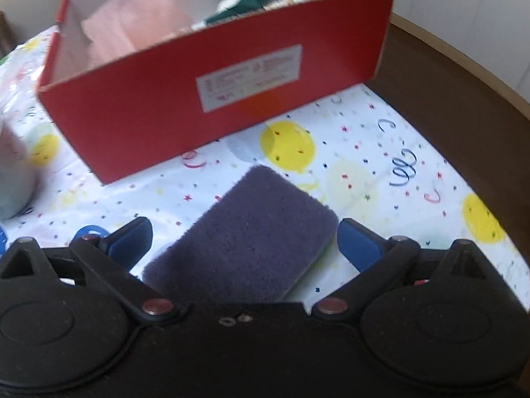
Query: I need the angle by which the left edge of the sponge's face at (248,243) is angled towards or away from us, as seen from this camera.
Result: 5° away
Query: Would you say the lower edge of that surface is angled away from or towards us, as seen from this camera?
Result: towards
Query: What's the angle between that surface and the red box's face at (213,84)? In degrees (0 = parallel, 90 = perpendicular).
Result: 86°
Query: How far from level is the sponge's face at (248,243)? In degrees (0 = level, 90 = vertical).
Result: 0°
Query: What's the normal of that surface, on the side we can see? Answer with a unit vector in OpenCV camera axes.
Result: x=-0.04, y=-0.47, z=-0.88
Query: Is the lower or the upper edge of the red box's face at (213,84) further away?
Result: lower
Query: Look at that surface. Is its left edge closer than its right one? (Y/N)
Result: Y
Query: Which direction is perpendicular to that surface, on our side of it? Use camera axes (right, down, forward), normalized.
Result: x=0.43, y=0.82, z=-0.37
